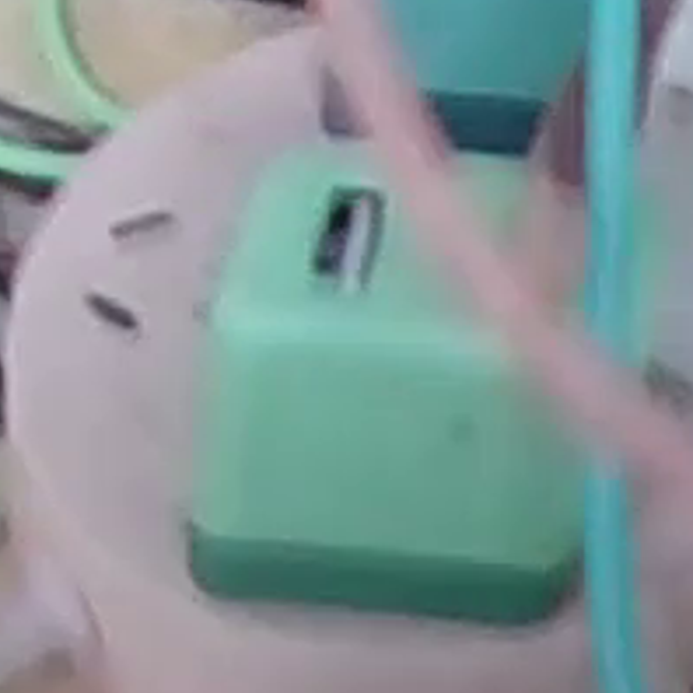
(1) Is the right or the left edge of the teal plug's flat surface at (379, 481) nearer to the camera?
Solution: The right edge
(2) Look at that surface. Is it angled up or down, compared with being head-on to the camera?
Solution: Down
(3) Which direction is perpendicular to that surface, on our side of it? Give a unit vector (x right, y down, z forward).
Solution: [-0.16, 0.75, -0.64]
